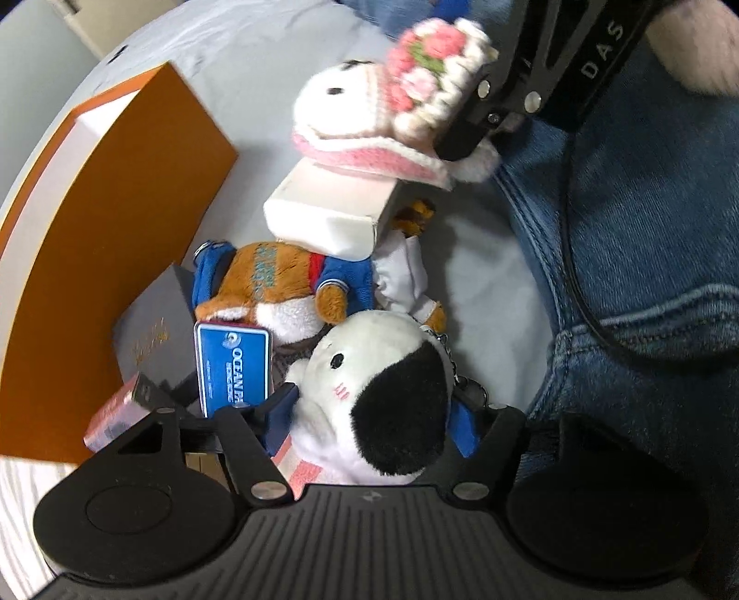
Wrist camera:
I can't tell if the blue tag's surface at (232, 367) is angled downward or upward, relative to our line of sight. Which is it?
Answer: Down.
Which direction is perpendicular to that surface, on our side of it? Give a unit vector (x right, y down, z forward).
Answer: [0.10, 0.13, -0.99]
